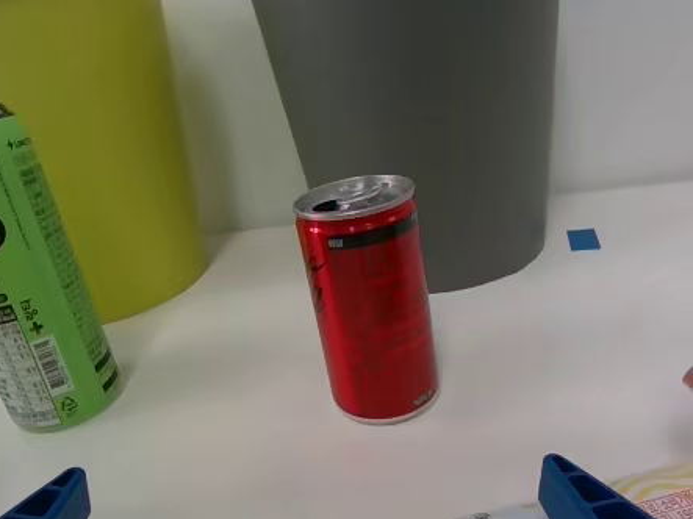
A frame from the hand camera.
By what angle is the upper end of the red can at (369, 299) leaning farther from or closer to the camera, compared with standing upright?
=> 1 deg farther
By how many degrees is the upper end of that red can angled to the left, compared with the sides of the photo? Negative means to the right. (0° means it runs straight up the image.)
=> 9
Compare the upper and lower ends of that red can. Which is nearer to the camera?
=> upper
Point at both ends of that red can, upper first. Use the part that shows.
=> (349, 178) and (390, 421)
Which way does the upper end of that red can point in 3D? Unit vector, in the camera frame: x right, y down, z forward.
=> x=-0.17, y=-0.92, z=-0.35
